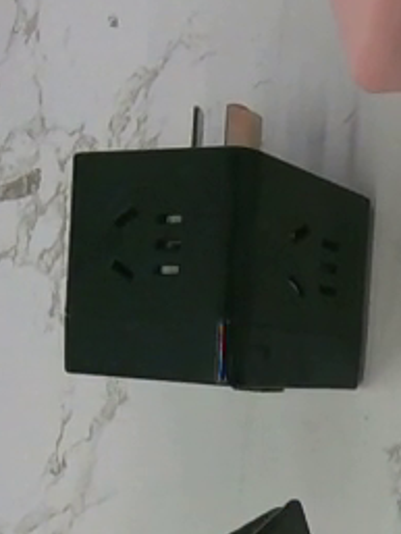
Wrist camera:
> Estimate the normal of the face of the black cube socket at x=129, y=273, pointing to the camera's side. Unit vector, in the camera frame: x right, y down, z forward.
x=-0.67, y=-0.14, z=-0.73
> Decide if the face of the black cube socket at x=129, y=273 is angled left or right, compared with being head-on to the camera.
left
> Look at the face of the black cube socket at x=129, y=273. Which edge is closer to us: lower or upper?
lower
